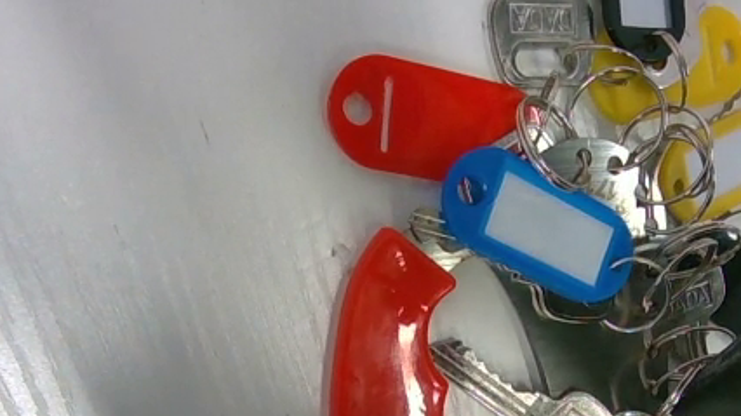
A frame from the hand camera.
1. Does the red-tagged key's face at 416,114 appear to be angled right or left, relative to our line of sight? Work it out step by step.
Normal (right, down, forward): x=0.24, y=-0.08, z=-0.97
Result: right
